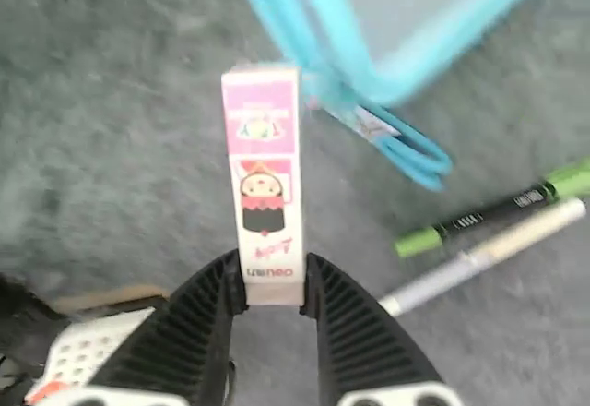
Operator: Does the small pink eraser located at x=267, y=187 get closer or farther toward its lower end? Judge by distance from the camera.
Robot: farther
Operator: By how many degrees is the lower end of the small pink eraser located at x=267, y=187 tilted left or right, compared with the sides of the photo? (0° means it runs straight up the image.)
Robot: 4° right
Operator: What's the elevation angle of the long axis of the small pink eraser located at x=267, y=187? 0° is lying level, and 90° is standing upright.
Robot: 8°
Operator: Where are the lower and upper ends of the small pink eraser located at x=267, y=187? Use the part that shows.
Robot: x=274, y=307 and x=259, y=65
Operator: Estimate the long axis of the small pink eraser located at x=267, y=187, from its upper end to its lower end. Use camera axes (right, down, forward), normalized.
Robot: (0.03, 0.91, 0.40)
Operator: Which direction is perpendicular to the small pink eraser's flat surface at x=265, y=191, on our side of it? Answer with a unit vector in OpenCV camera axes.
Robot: (0.00, 0.40, -0.92)
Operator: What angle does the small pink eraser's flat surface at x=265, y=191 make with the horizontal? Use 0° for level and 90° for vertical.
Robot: 10°
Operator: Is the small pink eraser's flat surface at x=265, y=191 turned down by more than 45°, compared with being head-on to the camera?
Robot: no
